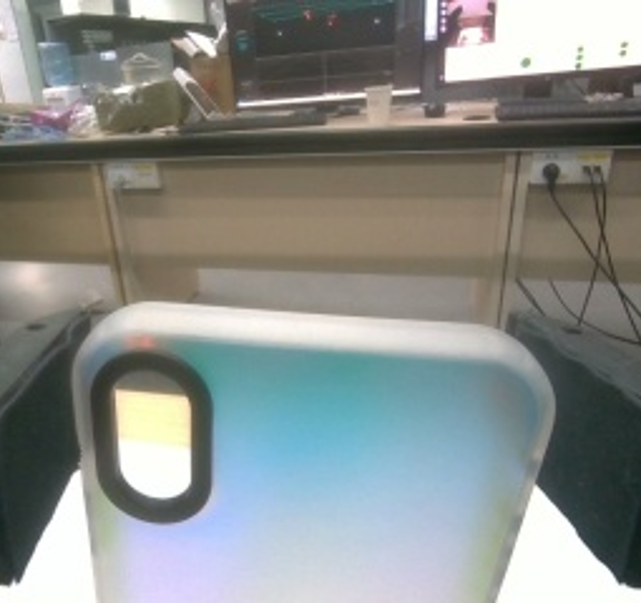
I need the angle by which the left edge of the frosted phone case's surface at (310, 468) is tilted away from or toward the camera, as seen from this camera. 2° toward the camera
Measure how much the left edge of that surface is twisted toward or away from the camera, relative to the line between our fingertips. 4° away from the camera
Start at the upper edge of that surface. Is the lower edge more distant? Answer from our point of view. yes
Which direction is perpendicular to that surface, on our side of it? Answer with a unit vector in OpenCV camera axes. [0.06, 0.30, -0.95]
